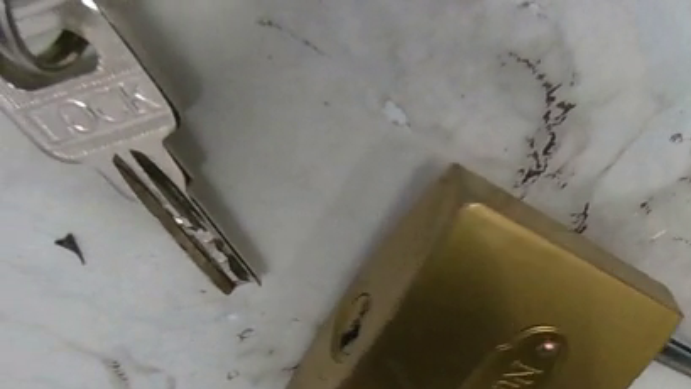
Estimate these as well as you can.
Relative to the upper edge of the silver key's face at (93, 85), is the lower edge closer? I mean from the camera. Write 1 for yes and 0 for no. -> 0
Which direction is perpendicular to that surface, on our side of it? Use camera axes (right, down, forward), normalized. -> [0.01, 0.52, -0.86]
